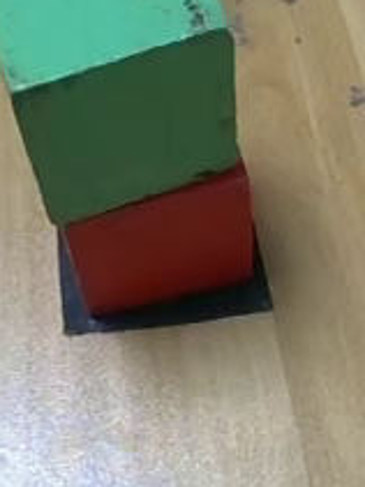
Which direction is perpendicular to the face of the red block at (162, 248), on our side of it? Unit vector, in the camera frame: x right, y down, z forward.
(0.22, 0.77, -0.60)
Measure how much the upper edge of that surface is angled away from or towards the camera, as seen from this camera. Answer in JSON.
{"direction": "towards", "degrees": 52}
